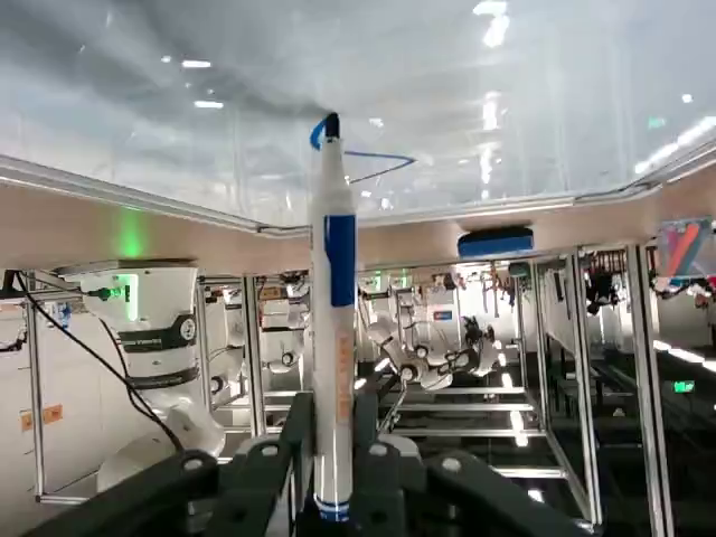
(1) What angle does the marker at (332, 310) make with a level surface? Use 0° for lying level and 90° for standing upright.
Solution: 79 degrees
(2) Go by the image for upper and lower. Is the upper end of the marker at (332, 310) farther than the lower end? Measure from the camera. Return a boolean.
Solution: false
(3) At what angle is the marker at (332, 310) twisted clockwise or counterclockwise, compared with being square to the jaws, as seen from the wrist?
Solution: clockwise by 1 degree
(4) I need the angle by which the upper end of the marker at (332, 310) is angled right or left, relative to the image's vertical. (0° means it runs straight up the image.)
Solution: 0 degrees
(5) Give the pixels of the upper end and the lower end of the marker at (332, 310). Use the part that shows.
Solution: (332, 113) and (333, 521)
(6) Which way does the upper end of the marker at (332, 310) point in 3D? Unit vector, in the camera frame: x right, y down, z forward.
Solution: x=0.01, y=-0.99, z=-0.16
